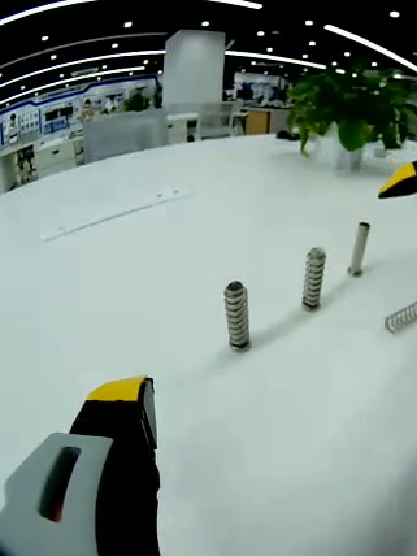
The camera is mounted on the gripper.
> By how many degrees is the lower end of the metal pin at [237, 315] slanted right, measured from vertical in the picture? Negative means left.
5
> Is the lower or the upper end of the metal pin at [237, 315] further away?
The lower end
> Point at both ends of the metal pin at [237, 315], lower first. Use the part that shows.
[240, 349] and [234, 281]
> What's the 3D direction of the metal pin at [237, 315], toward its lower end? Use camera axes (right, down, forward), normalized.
[0.10, 0.80, 0.59]
